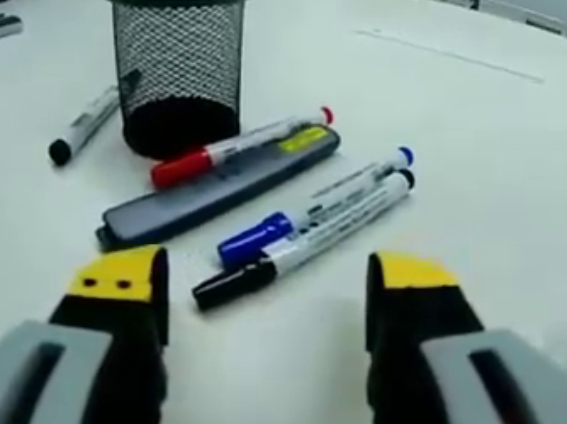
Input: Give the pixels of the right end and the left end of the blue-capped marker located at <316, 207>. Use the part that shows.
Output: <411, 151> and <218, 256>
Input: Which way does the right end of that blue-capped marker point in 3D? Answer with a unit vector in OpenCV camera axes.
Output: (0.78, -0.39, 0.48)
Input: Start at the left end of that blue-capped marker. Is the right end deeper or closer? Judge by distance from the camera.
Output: Deeper
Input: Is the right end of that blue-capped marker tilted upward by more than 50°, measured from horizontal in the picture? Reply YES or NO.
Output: NO
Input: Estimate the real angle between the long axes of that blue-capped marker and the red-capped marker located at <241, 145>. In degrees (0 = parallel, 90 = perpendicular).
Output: 2°
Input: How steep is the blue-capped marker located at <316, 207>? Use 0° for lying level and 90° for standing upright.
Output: 1°
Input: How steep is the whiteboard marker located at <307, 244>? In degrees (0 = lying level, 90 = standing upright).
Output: 1°
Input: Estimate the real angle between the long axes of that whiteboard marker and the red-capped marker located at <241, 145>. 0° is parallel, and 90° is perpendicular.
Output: 3°
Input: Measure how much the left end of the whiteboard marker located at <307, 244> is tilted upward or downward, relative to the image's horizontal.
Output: 30° down
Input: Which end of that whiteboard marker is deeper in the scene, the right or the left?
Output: Right
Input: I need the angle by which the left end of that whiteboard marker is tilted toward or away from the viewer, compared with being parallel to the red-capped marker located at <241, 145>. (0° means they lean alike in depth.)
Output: 2° toward
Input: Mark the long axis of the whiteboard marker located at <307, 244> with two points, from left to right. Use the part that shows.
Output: <194, 301> and <413, 176>
